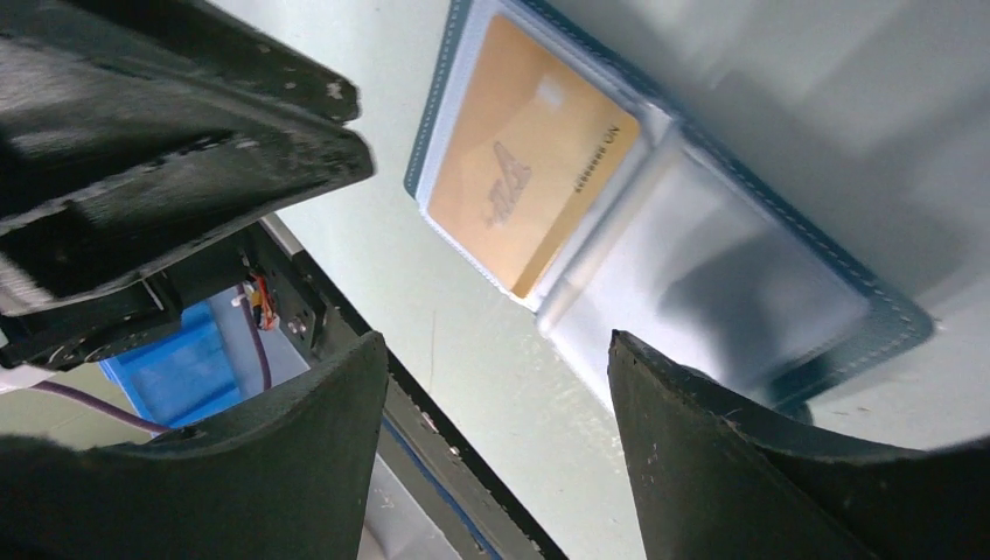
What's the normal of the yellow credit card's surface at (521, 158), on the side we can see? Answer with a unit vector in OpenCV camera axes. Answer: x=-0.66, y=0.42, z=-0.63
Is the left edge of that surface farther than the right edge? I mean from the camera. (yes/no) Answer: Yes
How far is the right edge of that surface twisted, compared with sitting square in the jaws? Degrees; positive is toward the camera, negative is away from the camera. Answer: 40
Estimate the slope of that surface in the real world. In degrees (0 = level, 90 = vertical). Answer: 1°
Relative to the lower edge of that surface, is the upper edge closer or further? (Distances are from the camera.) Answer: Closer
